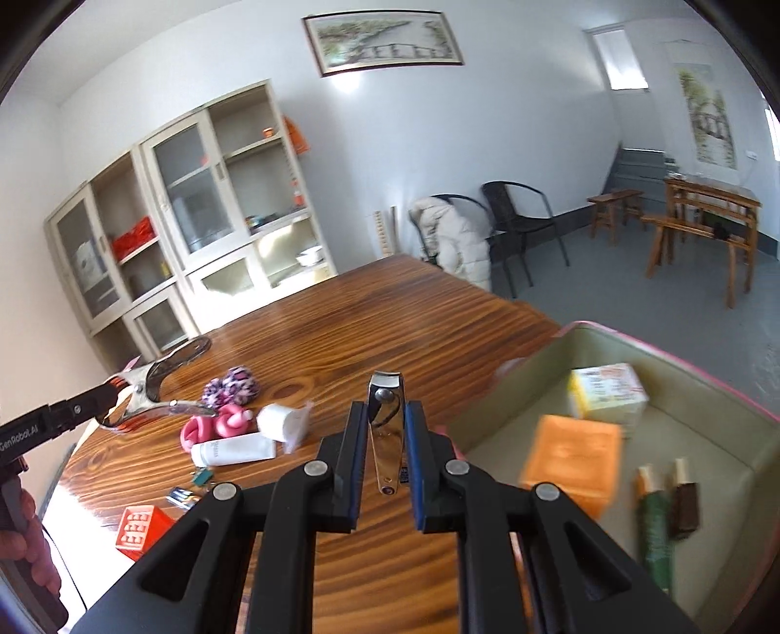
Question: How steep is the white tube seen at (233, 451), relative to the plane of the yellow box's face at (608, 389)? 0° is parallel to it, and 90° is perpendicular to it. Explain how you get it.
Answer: Ends: left (191, 457); right (276, 443)
Axis, right to left (right, down, forward): (-0.92, 0.17, -0.34)
Other normal: (-0.28, -0.85, -0.46)
Result: 16 degrees

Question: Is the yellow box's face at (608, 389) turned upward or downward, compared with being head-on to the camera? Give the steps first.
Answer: Normal (right, down, forward): (-0.28, -0.85, -0.46)
Result: Upward

